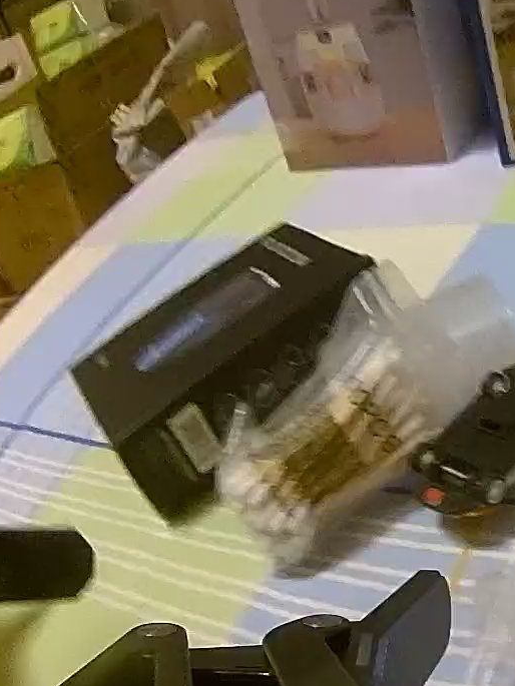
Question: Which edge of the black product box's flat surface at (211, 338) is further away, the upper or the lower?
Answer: upper

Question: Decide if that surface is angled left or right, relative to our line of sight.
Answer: left

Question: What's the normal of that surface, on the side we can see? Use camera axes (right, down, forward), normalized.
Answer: [-0.39, -0.75, -0.53]

